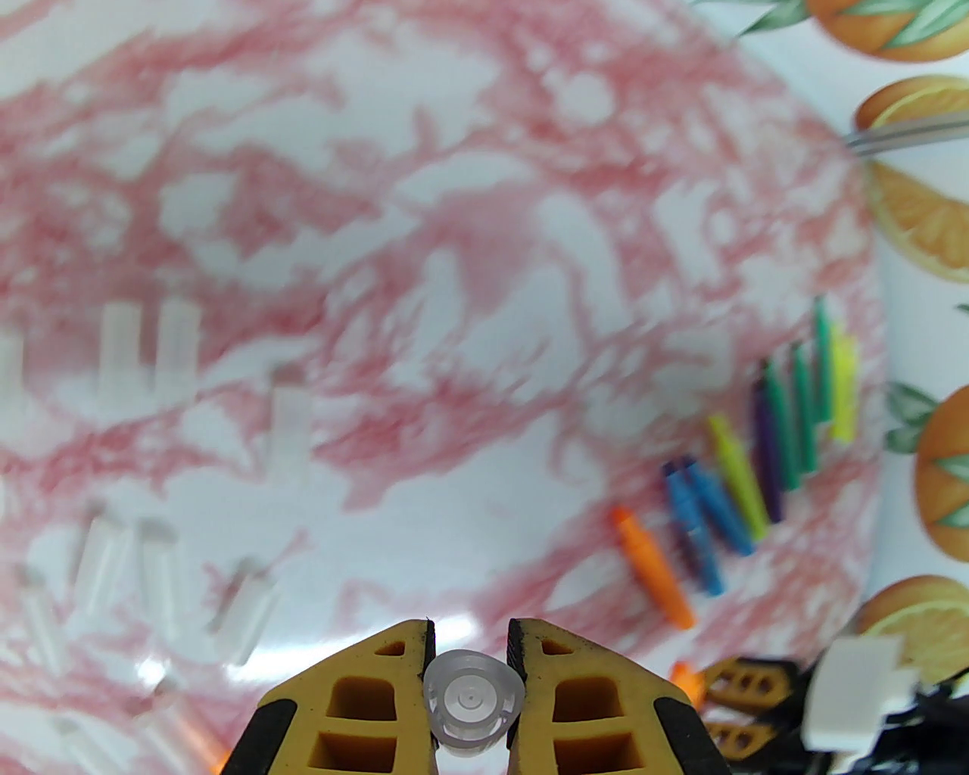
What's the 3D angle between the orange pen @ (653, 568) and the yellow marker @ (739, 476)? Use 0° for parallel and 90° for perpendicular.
2°
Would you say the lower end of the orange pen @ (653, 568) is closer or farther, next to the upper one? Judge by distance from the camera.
farther
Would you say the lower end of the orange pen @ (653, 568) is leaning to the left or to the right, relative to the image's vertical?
to the right
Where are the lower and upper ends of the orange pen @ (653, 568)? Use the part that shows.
(689, 629) and (616, 506)
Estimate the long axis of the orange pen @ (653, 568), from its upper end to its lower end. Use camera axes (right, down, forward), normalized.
(0.55, 0.79, 0.28)
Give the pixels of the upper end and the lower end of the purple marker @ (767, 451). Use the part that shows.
(756, 379) and (774, 523)
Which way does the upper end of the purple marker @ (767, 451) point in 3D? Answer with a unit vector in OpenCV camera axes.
(-0.29, -0.95, -0.12)
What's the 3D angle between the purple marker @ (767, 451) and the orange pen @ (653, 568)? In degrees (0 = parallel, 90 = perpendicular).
20°
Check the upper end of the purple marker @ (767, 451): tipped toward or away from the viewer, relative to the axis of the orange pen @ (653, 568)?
away from the viewer
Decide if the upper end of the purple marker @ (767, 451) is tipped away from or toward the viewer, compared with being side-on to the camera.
toward the viewer
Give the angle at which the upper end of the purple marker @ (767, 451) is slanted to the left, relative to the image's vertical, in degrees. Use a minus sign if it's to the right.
7
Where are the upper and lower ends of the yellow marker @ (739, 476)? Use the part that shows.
(712, 416) and (764, 537)
